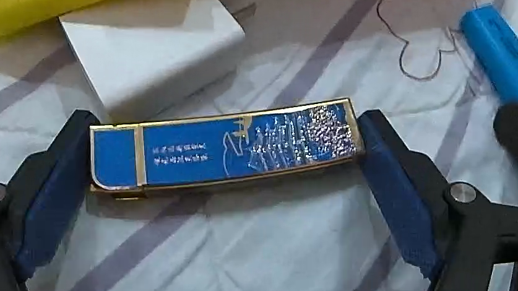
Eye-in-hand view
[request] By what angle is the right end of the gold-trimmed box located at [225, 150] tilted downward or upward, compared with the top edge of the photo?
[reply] Up by 8°
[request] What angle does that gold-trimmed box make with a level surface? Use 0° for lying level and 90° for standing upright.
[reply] 0°
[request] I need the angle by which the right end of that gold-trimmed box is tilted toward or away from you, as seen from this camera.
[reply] Away by 9°
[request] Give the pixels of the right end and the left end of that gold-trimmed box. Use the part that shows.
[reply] [360, 124] and [89, 164]
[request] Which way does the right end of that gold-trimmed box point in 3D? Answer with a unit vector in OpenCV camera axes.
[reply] [0.96, -0.16, 0.22]
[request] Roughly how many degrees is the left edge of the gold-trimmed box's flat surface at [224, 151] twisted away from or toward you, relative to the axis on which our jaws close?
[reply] Toward by 5°
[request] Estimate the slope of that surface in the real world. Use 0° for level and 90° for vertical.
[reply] 5°
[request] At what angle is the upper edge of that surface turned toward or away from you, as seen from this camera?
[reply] Away by 13°
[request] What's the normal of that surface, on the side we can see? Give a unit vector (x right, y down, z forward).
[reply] [0.18, -0.23, -0.96]
